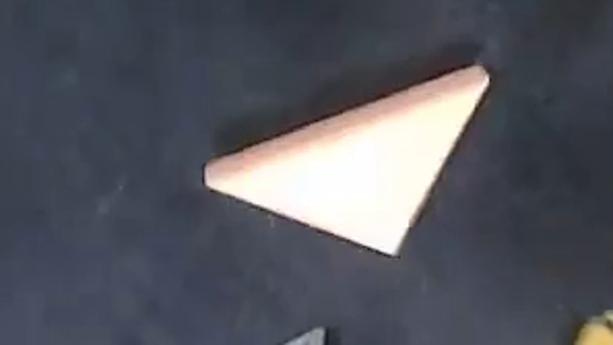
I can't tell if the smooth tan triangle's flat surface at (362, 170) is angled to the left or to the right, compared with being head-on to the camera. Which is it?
right
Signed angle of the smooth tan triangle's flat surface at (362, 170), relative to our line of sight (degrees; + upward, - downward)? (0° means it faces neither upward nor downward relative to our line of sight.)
-30
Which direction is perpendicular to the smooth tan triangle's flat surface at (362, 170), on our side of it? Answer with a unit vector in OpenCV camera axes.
[0.08, 0.50, -0.86]
